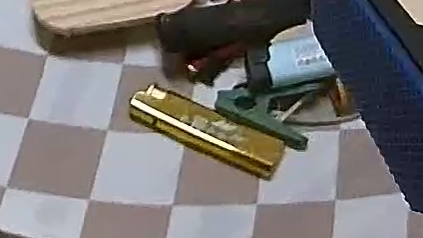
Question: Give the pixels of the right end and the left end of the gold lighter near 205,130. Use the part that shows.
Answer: 279,163 and 133,95

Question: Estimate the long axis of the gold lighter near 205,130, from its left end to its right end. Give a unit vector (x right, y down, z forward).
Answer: [0.89, 0.45, -0.07]

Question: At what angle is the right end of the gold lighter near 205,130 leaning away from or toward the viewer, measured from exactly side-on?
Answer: Toward the viewer by 4 degrees

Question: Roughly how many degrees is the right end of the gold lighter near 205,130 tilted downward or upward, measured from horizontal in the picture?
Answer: Downward by 25 degrees

